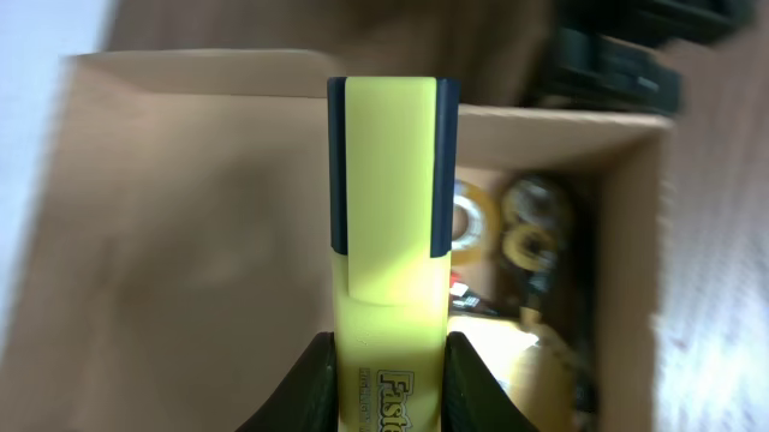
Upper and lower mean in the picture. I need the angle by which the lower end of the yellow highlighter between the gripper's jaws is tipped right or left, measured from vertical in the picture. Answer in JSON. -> {"direction": "right", "degrees": 1}
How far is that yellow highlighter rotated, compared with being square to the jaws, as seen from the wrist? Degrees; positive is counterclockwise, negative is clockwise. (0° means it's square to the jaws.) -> 2
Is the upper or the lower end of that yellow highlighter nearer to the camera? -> upper
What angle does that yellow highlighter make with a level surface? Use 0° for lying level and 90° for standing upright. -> 23°
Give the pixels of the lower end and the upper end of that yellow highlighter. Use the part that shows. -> (394, 431) and (388, 77)
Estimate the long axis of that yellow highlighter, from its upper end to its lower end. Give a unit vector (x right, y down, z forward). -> (0.02, 0.97, 0.25)
